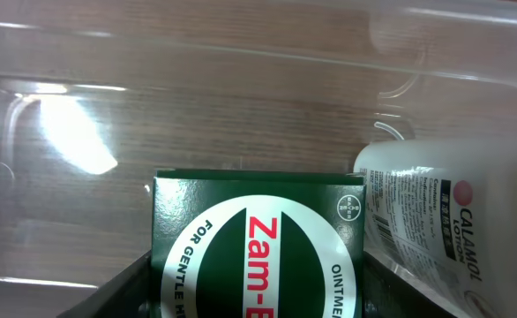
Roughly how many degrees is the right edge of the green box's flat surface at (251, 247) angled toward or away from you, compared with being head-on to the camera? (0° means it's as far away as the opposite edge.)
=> 1 degree toward
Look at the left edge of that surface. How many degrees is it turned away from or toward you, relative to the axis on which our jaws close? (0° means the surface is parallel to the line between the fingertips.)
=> 1 degree toward
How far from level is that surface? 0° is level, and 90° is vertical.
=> 5 degrees
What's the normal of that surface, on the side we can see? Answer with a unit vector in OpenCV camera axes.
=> [0.00, -0.04, -1.00]
